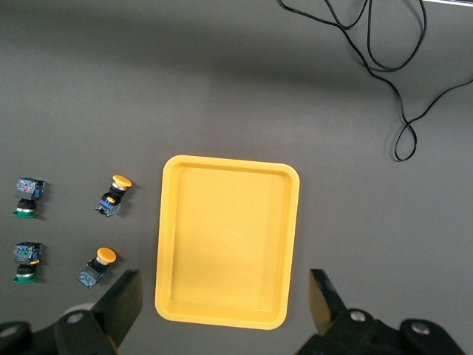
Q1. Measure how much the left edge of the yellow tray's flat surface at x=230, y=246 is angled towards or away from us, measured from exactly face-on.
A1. 3° away from us

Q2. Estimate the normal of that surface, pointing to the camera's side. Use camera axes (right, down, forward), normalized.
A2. x=-0.04, y=0.05, z=-1.00

